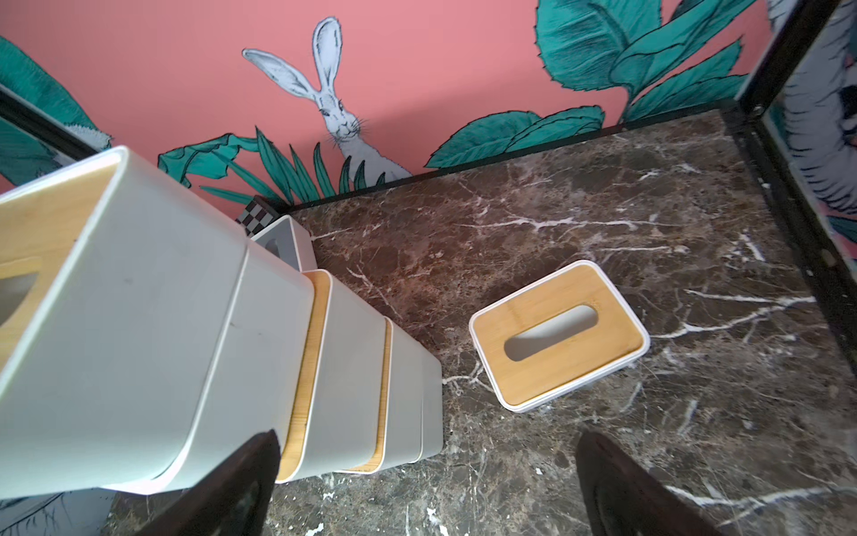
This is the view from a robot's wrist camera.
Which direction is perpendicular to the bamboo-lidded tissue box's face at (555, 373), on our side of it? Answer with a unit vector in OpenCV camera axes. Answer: x=-0.32, y=-0.44, z=-0.84
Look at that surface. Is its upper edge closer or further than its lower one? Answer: further
